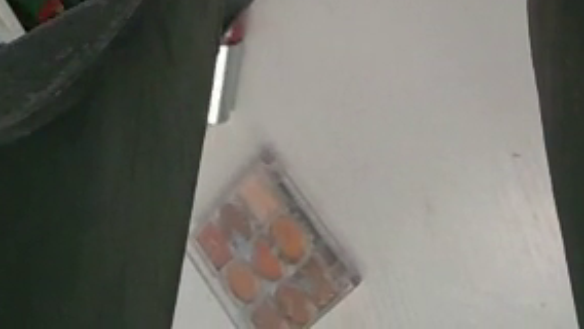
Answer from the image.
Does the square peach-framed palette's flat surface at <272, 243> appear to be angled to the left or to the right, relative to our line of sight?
left
